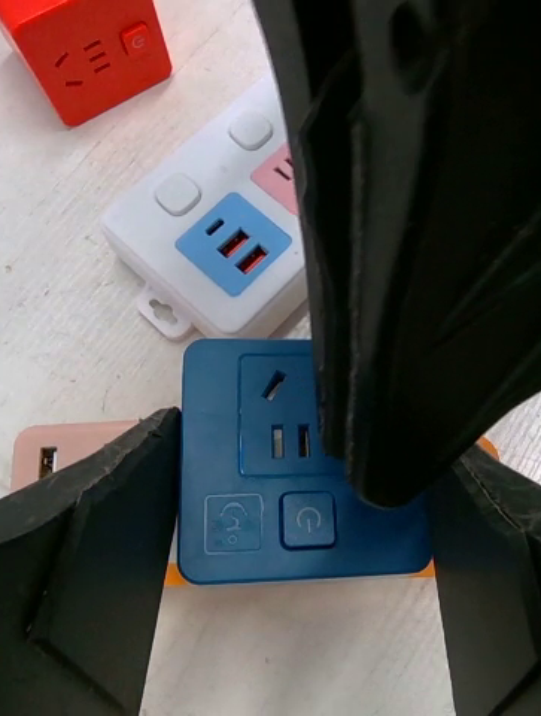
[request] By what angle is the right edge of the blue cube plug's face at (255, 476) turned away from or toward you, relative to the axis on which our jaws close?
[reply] 8° away
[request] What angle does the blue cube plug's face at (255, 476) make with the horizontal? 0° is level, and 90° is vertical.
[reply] 7°
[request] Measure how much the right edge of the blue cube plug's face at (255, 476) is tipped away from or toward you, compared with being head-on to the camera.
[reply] 1° away
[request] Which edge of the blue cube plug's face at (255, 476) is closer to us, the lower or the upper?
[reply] lower
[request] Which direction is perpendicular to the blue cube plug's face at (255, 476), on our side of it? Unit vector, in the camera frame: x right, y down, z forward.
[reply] x=0.04, y=-0.36, z=-0.93
